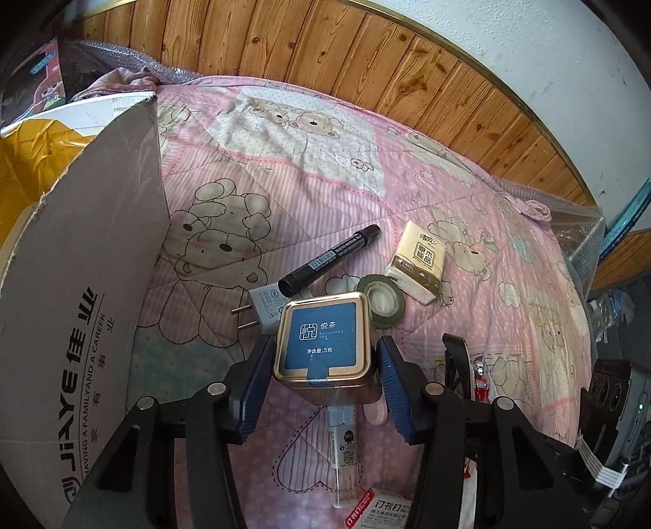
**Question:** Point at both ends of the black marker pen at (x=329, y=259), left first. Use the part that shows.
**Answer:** (x=280, y=292) and (x=378, y=226)

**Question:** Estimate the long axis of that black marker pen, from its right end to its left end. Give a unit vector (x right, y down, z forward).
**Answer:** (-0.58, 0.40, -0.71)

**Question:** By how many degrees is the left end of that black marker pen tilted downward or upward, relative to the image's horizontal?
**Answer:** 34 degrees down

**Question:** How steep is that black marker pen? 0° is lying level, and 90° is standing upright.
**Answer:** 11 degrees

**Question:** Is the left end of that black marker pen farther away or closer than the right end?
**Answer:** closer

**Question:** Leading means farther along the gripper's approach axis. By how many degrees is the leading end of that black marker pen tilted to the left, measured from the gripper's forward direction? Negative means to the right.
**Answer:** -37

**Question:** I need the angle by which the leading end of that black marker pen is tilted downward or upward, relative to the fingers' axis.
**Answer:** 17 degrees up

